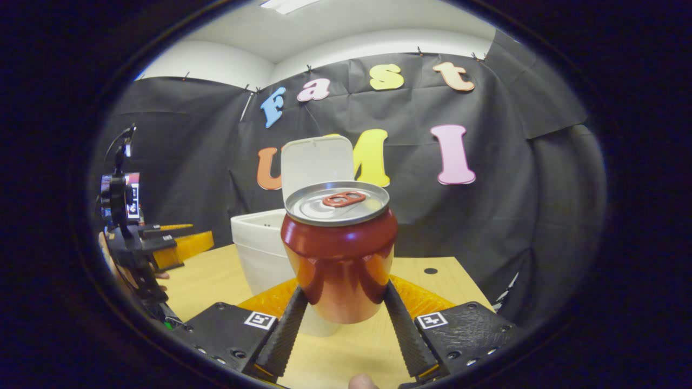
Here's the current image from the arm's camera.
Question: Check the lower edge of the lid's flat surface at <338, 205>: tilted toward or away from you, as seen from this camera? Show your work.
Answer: Normal (right, down, forward): [-0.05, -0.90, -0.44]
Result: Toward

